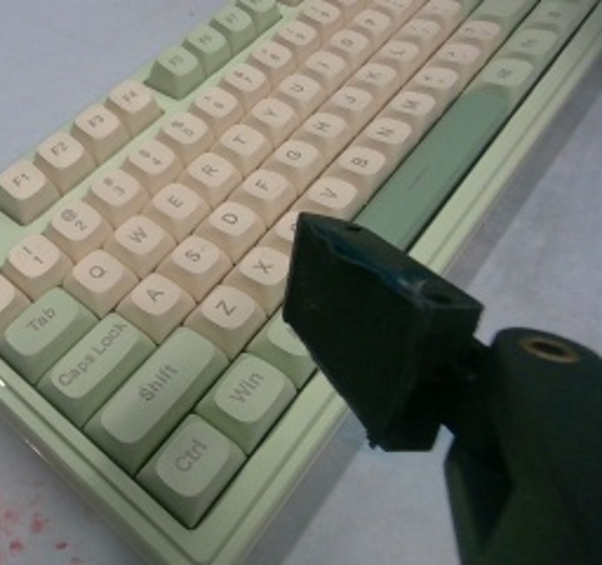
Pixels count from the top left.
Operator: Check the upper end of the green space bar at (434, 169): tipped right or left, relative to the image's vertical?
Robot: Right
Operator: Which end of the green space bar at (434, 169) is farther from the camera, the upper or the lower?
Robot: Upper
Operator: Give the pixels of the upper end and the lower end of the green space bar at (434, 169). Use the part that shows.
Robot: (498, 92) and (379, 235)
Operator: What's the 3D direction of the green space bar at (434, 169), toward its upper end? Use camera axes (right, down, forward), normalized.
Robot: [0.52, -0.63, 0.58]
